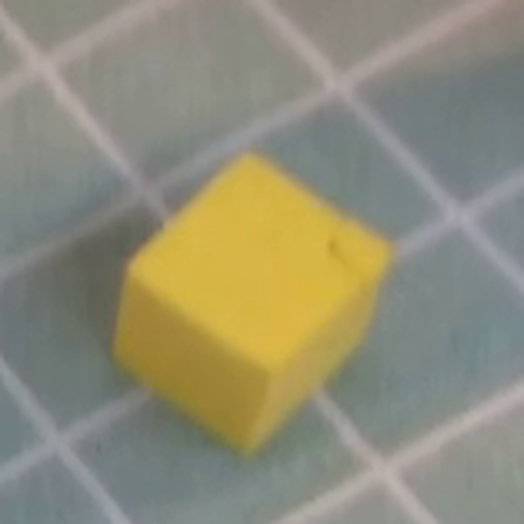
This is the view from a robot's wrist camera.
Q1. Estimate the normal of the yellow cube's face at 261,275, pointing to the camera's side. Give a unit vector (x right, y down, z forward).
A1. x=0.10, y=-0.53, z=-0.84

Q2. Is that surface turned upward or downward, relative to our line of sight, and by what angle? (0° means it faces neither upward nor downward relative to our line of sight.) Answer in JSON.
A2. {"direction": "up", "degrees": 32}

